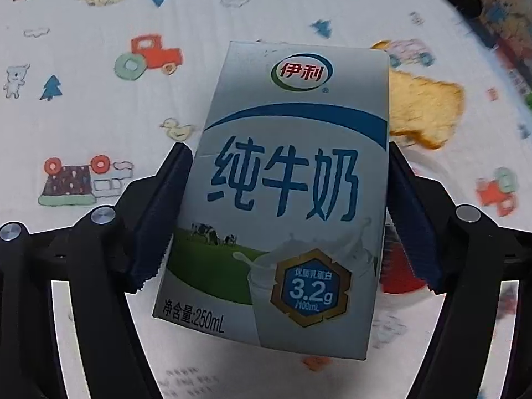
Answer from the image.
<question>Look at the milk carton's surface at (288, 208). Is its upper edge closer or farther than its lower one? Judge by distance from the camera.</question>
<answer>Farther.</answer>
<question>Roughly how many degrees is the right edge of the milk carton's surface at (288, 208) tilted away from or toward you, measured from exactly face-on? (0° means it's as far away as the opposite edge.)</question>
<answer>Toward me by 4 degrees.</answer>
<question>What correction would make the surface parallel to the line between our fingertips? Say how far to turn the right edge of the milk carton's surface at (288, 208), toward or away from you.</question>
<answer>Turn it away from me by 5 degrees.</answer>
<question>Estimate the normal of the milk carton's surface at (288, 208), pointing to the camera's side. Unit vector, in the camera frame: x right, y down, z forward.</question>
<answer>[-0.12, -0.27, -0.96]</answer>
